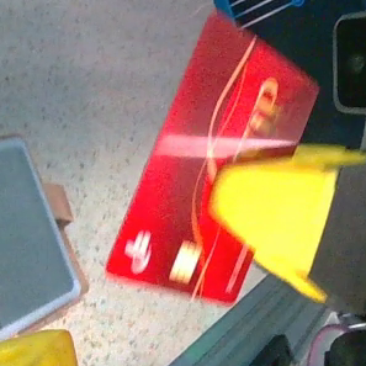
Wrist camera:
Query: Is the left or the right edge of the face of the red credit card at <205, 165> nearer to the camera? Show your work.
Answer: Normal (right, down, forward): x=0.51, y=0.20, z=-0.84
Result: The left edge.
